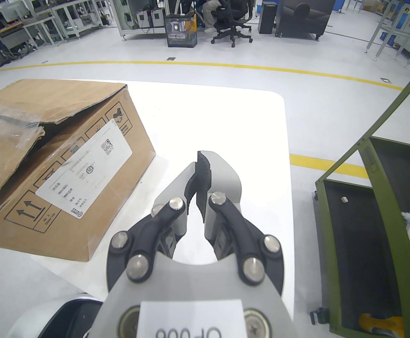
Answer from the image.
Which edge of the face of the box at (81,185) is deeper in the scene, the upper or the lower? the lower edge
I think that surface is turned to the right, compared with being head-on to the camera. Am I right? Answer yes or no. yes
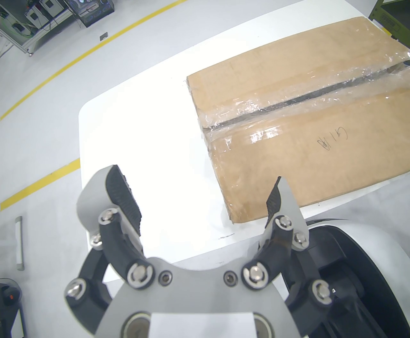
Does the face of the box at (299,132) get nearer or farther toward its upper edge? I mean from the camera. farther
